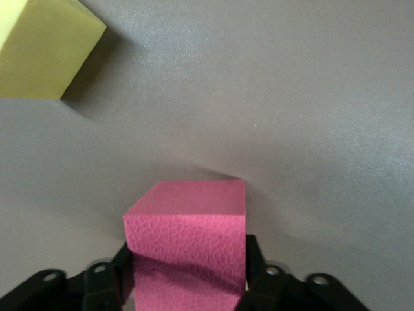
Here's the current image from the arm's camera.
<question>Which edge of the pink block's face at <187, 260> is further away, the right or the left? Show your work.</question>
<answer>Normal (right, down, forward): (-0.10, 0.21, -0.97)
Result: left</answer>
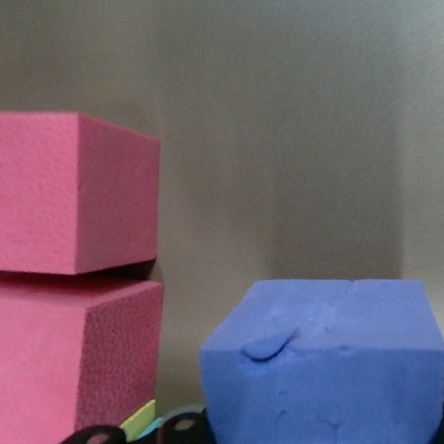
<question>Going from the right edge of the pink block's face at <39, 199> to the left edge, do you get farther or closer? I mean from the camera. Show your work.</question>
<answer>Normal (right, down, forward): (-0.35, 0.02, -0.94)
Result: farther</answer>
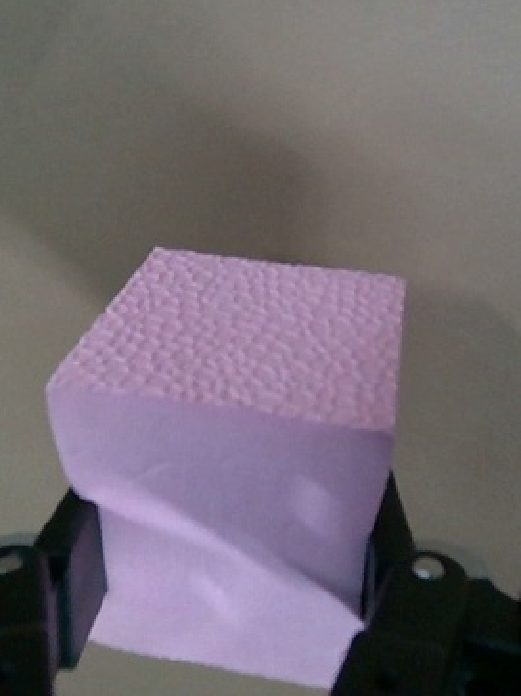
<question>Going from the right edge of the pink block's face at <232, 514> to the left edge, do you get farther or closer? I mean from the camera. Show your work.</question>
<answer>Normal (right, down, forward): (-0.23, 0.51, -0.83)
Result: farther</answer>
